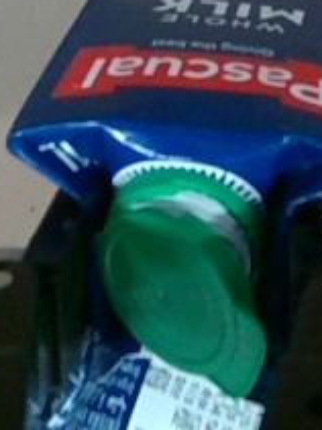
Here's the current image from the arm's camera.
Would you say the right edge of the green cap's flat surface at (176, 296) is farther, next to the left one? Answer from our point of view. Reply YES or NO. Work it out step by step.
Normal (right, down, forward): x=-0.45, y=0.46, z=-0.77
Result: NO

